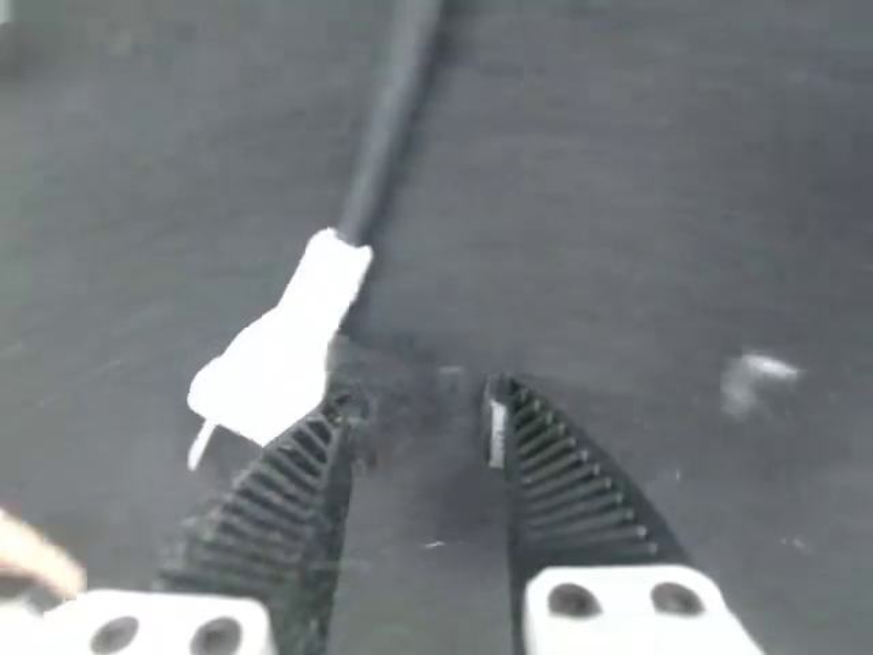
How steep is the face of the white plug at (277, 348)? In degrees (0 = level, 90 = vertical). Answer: 1°.
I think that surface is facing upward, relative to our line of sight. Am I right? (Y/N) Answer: N
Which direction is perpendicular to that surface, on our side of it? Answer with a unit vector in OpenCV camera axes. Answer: [0.00, 0.45, -0.89]
